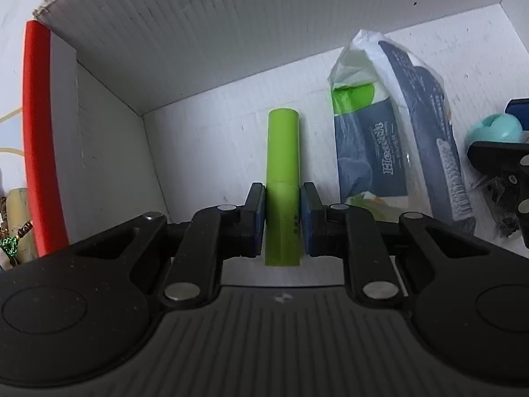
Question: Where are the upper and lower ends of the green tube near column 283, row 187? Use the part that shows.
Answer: column 283, row 108 and column 282, row 265

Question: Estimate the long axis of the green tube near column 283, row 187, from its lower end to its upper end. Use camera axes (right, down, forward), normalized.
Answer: x=0.02, y=-0.97, z=0.24

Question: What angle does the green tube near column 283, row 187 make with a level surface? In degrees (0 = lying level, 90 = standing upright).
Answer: 9°.

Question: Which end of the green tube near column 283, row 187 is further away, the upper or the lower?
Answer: The upper end.

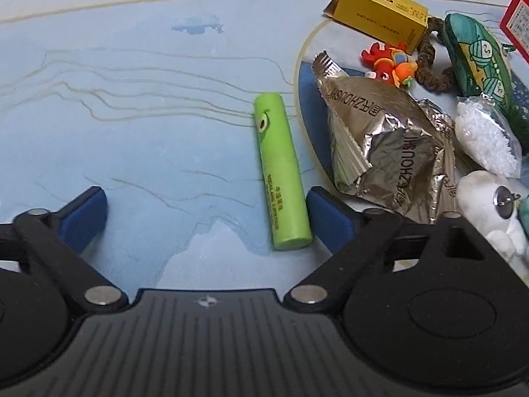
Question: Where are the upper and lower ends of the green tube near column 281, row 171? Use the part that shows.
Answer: column 265, row 93 and column 294, row 249

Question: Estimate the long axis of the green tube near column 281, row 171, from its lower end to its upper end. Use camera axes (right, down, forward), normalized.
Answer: x=-0.14, y=-0.91, z=0.40

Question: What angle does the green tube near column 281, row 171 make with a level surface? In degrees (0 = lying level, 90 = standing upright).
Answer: 0°.

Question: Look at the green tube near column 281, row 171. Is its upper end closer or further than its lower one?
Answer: Further.

